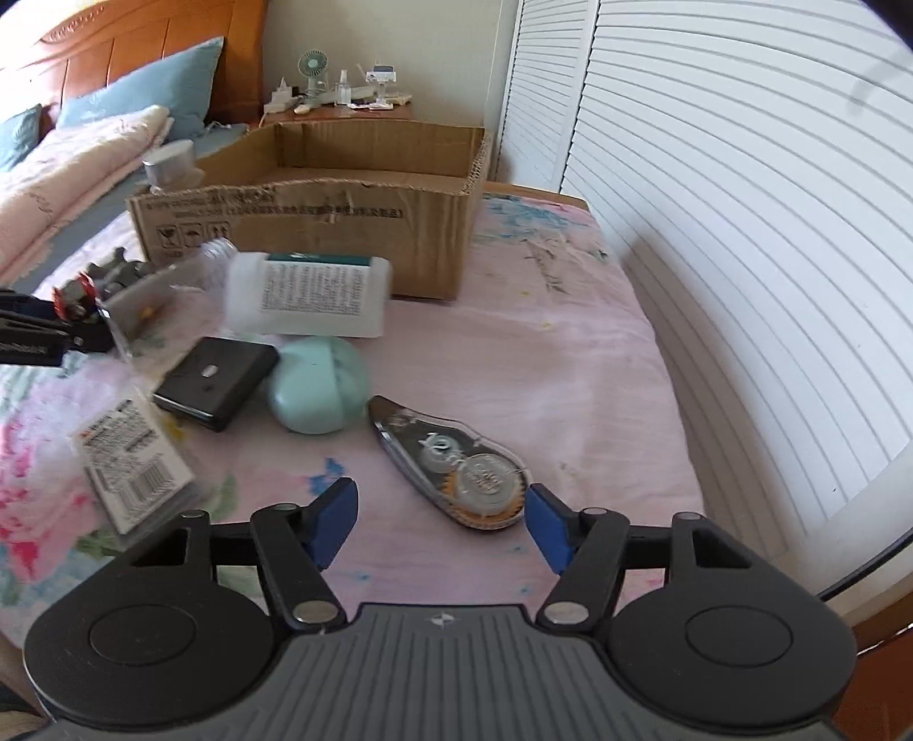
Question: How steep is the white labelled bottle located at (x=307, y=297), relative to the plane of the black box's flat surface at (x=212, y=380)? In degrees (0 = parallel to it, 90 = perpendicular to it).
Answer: 18 degrees

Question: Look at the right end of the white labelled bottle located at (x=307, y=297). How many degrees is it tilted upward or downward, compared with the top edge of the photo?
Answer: 5 degrees downward

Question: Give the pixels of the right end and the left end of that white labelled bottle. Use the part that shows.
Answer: (x=389, y=305) and (x=225, y=291)

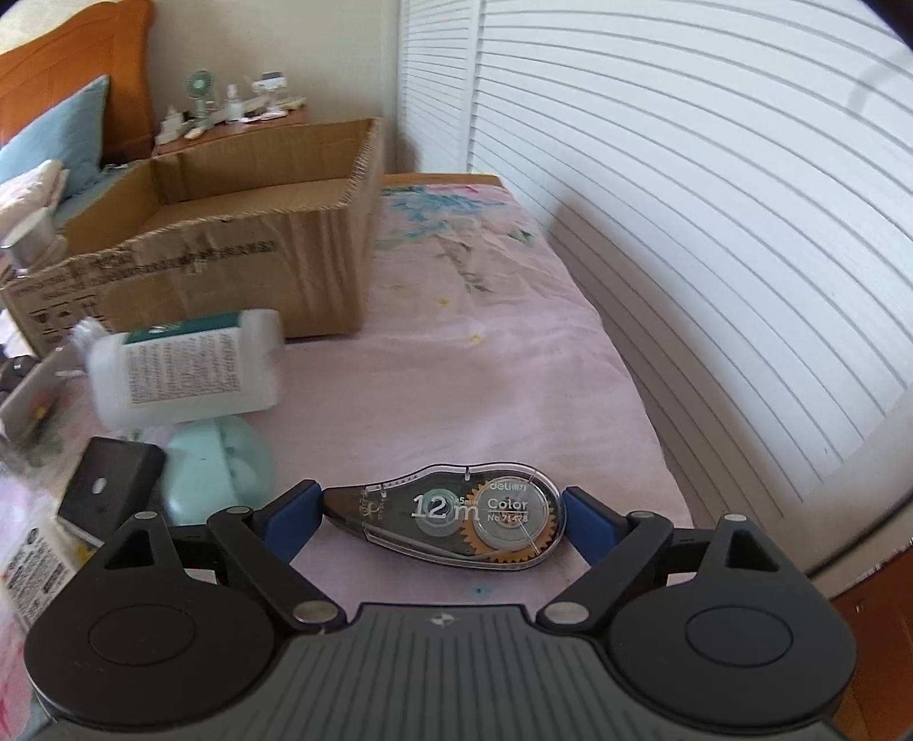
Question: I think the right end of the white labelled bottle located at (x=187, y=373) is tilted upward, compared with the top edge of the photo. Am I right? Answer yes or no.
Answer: Yes

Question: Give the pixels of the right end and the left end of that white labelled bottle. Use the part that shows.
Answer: (x=286, y=356) and (x=90, y=391)

